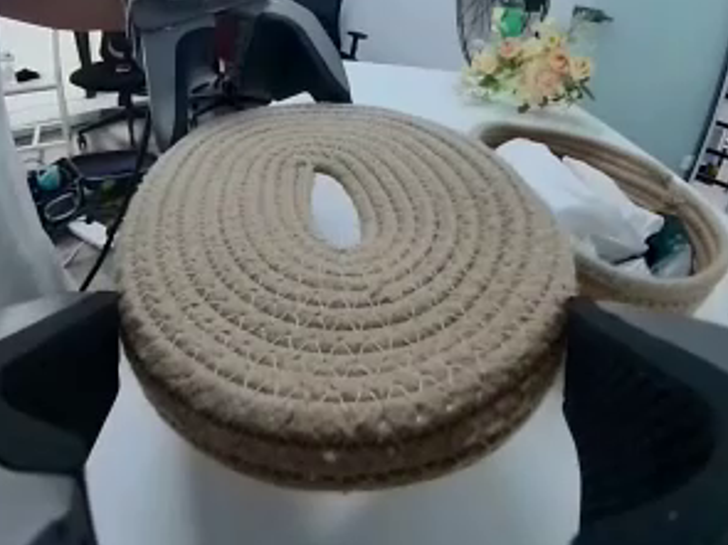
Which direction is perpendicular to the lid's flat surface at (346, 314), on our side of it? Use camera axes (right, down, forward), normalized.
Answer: [0.05, -0.58, -0.81]
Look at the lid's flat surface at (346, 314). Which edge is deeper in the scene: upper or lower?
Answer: Upper
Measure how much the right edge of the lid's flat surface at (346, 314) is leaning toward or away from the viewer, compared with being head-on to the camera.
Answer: 1° away
